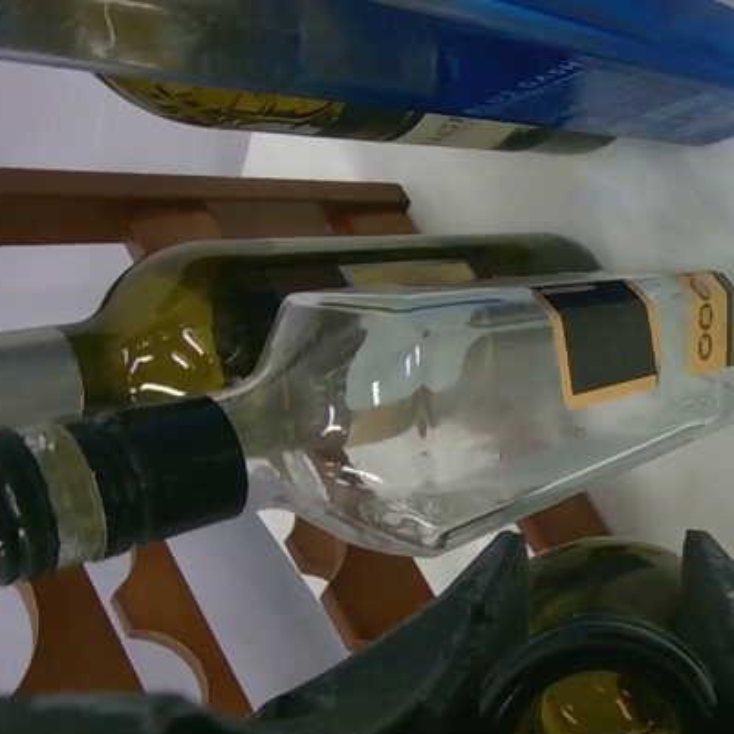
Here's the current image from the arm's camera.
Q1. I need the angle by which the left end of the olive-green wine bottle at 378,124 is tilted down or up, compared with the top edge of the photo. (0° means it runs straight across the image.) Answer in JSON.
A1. {"direction": "up", "degrees": 6}

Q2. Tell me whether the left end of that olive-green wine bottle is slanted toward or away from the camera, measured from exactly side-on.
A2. Toward

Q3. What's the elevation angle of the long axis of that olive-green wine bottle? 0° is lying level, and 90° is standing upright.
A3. 89 degrees

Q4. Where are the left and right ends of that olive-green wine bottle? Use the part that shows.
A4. 103,97 and 611,147

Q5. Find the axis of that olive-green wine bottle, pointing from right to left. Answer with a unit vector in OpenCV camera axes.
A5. x=-0.81, y=0.16, z=-0.56

